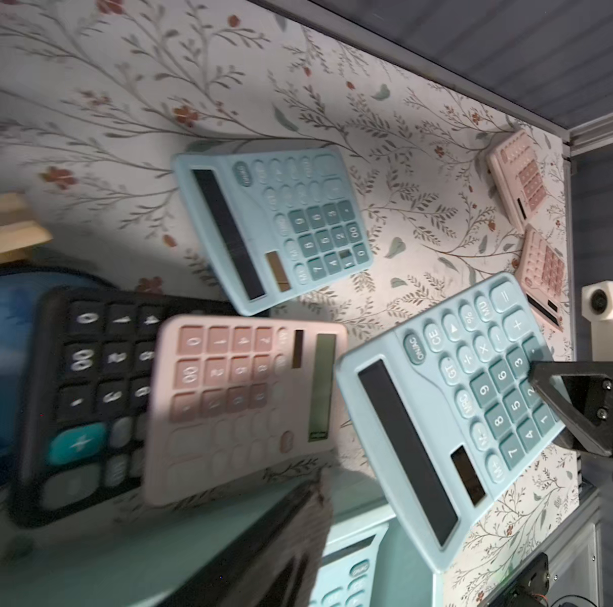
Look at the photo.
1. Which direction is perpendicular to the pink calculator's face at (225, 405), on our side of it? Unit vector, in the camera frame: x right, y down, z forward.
x=0.64, y=0.05, z=-0.77
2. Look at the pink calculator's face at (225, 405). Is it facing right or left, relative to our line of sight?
Right.
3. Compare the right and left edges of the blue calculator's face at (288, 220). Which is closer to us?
Left.
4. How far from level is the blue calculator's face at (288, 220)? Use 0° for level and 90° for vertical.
8°.
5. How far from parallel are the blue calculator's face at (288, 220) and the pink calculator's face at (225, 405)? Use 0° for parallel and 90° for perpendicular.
16°.
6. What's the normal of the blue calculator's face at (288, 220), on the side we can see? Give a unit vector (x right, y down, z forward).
x=0.41, y=-0.03, z=-0.91
